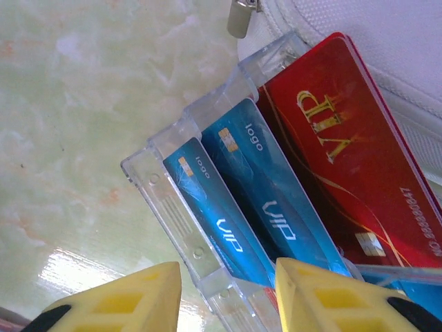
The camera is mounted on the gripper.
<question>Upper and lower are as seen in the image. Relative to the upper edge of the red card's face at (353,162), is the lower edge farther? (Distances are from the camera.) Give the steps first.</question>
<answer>Normal (right, down, forward): (-0.68, 0.43, -0.60)
Result: yep</answer>
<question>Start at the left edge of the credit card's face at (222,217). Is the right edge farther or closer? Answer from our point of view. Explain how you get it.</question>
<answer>Normal (right, down, forward): (-0.71, 0.46, -0.53)
Result: closer</answer>
